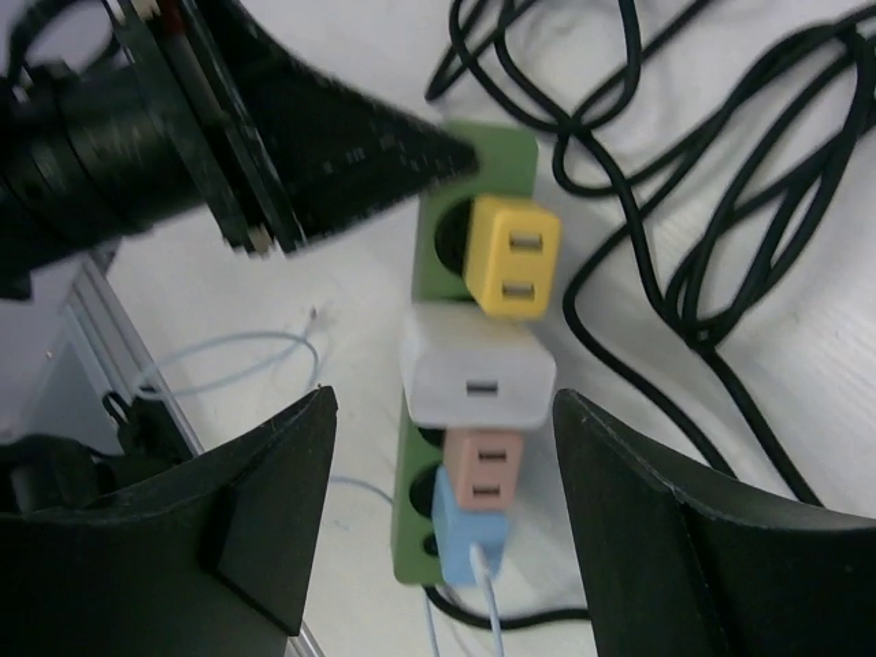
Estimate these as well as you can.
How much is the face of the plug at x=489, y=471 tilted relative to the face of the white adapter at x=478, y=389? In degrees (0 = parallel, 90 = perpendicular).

3°.

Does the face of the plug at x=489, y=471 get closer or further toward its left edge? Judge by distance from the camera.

Closer.

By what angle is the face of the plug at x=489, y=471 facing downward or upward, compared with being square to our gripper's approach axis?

27° up.

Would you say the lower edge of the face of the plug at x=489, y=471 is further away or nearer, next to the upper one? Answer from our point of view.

Further away.

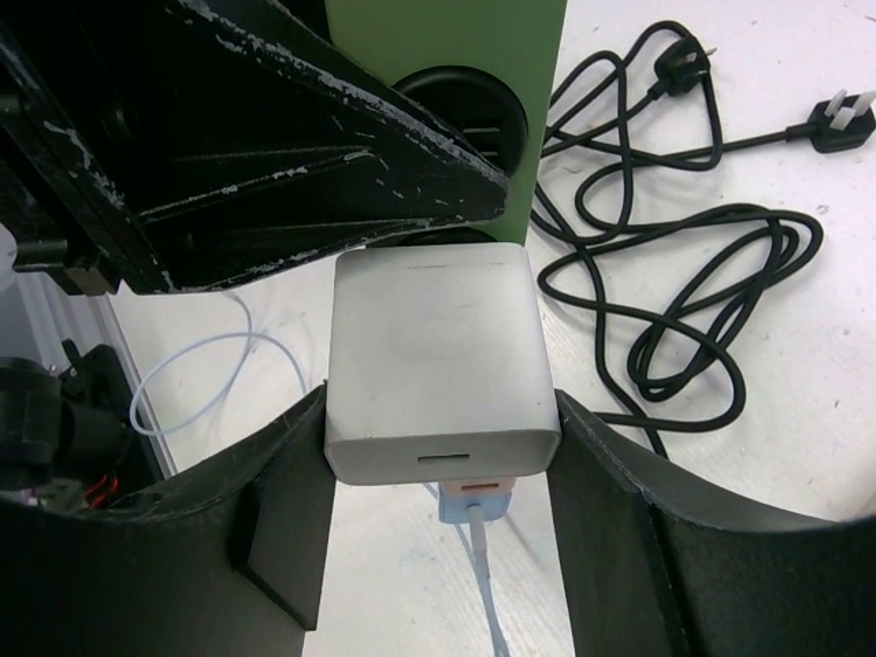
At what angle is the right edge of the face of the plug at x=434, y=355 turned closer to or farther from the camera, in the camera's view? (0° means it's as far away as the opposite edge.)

2° closer.

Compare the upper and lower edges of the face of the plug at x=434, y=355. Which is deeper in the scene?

Upper.

